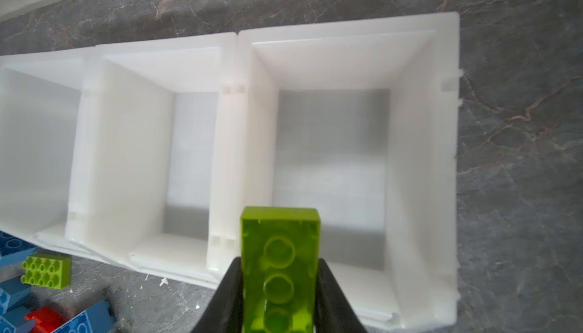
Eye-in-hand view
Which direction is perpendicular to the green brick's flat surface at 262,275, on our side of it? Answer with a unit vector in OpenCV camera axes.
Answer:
(0.03, 0.12, -0.99)
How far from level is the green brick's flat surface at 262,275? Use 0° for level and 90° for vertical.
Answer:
14°.
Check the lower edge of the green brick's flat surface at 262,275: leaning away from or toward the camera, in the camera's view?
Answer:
Away from the camera.
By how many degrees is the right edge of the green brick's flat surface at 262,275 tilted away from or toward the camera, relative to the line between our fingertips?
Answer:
Toward the camera by 2°.
